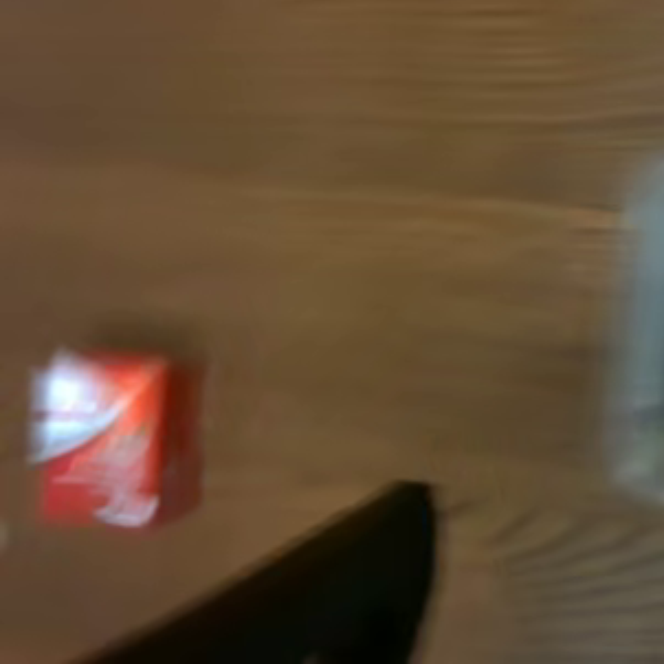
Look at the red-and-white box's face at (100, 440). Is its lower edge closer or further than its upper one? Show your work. Normal (right, down, forward): (-0.56, 0.08, -0.83)
Result: Further.
